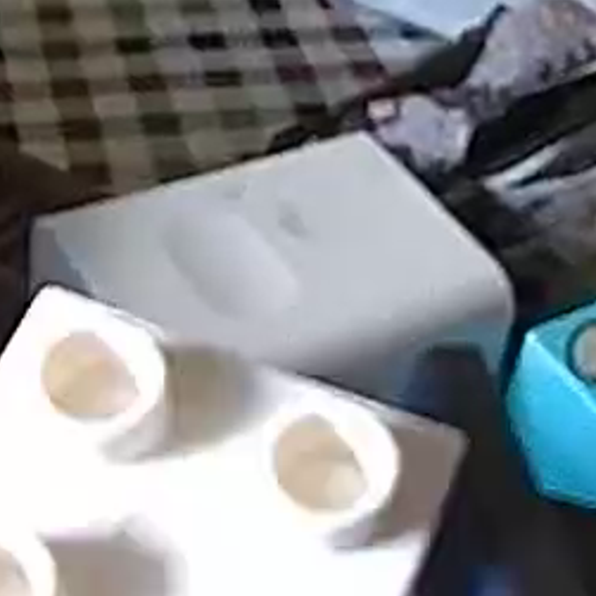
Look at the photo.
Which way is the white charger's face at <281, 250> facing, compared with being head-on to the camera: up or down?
Up.
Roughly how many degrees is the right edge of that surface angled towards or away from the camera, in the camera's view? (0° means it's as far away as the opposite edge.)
Away by 10 degrees.
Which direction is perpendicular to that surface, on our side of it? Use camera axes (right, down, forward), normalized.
[0.13, -0.71, -0.69]
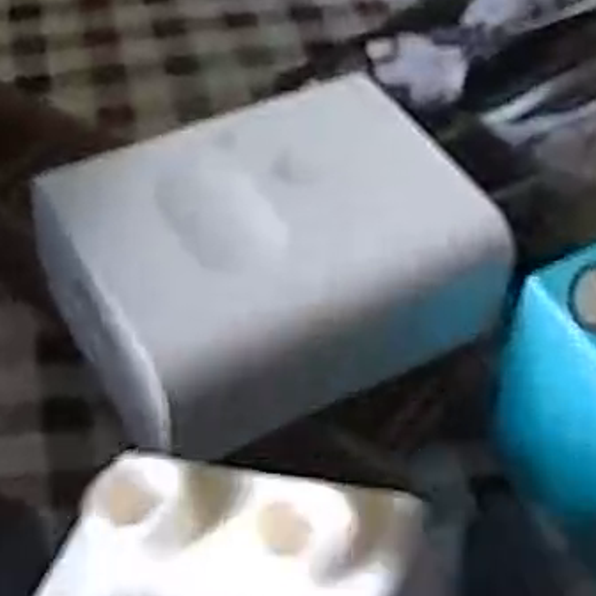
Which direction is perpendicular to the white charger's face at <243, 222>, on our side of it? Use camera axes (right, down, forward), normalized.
[0.08, -0.62, -0.78]
